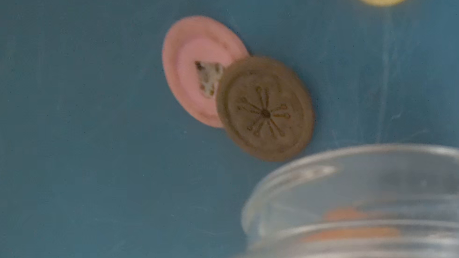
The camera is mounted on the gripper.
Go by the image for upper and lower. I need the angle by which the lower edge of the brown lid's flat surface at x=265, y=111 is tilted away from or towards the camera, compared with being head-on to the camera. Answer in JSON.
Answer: {"direction": "away", "degrees": 9}
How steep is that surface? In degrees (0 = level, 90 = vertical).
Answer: 3°
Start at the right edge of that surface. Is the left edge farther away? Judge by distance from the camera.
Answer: yes
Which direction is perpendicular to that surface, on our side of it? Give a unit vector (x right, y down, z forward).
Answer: (-0.49, 0.19, -0.85)
